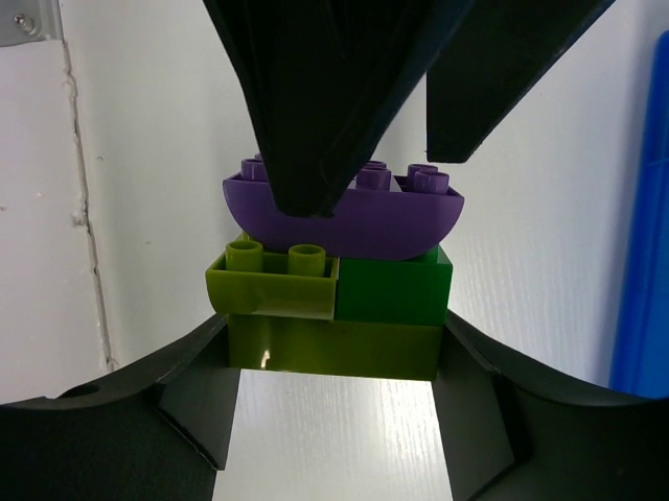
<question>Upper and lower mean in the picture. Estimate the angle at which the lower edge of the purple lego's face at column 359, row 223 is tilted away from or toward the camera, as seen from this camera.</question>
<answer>away from the camera by 17°</answer>
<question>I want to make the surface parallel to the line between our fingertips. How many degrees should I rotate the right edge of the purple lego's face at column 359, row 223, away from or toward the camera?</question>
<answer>turn it away from the camera by 2°</answer>
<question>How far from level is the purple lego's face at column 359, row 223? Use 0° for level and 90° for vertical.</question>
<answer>19°</answer>
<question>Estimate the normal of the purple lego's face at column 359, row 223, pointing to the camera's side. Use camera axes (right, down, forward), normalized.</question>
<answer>(-0.04, 0.35, -0.94)</answer>
